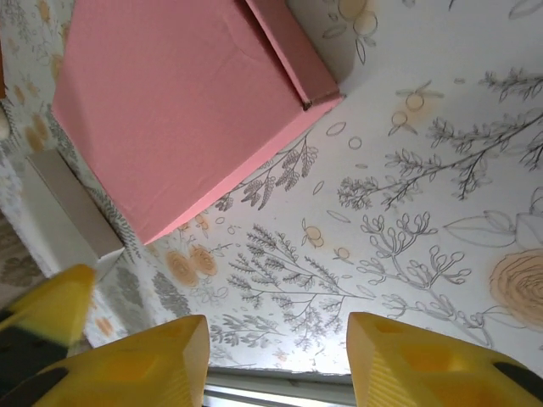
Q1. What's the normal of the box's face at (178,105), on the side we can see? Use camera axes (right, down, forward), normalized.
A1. x=-0.58, y=0.40, z=-0.71

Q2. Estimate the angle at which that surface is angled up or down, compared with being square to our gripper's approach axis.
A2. 3 deg down.

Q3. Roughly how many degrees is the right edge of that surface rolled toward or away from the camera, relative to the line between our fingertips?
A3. 35 deg toward the camera.

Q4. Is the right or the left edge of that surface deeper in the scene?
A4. The left edge.

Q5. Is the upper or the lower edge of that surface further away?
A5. The lower edge.

